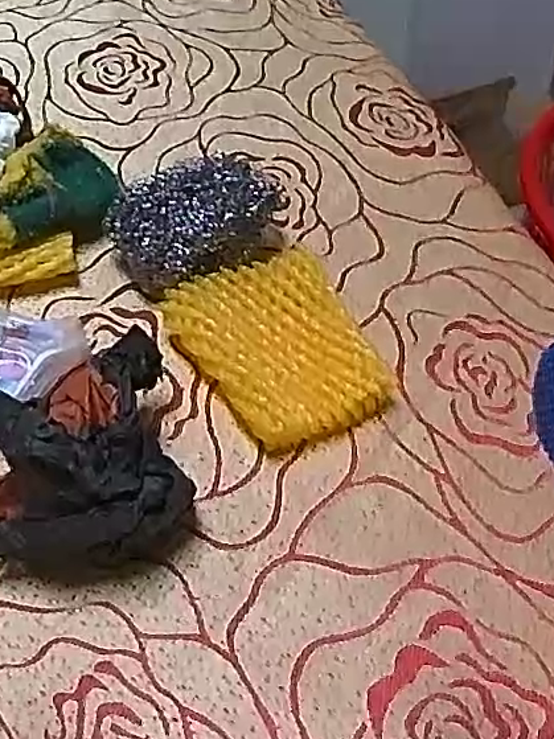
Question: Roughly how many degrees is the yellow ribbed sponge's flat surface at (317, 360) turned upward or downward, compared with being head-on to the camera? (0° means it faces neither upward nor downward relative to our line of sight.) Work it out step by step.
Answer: Normal (right, down, forward): (0.03, -0.55, -0.83)
Result: upward by 34°

